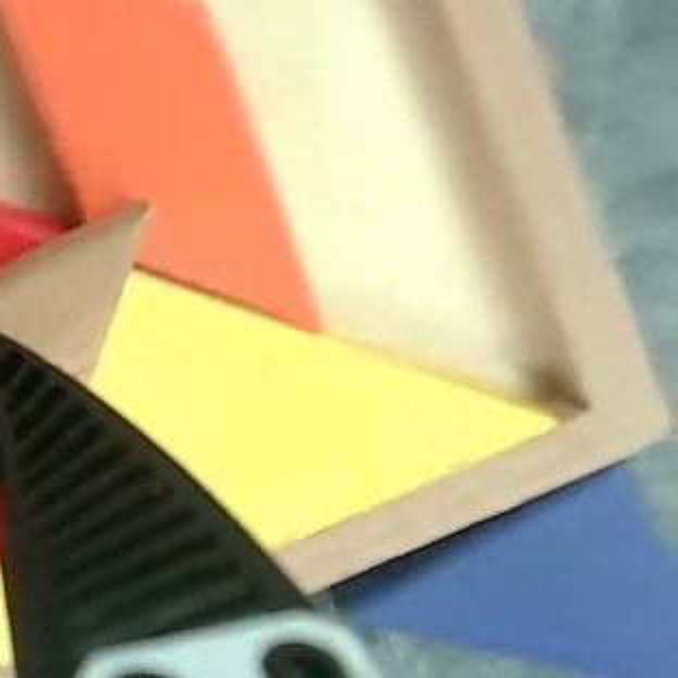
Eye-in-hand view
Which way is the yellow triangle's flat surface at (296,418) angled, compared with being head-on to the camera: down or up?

down

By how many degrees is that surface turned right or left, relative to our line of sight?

19 deg right

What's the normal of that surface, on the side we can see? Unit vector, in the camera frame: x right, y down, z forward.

[0.34, 0.39, -0.85]

